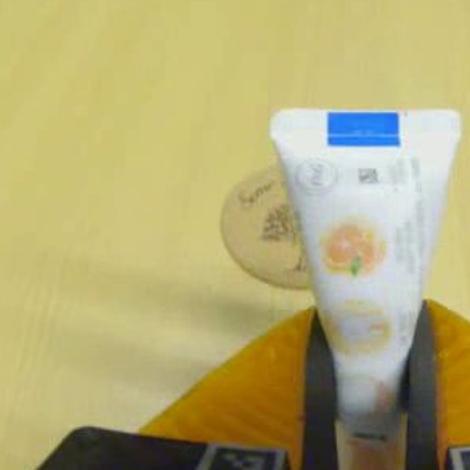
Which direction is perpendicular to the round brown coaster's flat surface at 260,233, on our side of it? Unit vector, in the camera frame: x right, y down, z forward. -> (-0.09, -0.49, -0.87)
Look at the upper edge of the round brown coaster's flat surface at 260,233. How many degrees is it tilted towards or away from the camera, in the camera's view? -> Away by 30°
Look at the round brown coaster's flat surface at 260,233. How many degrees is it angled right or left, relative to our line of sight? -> Left by 3°
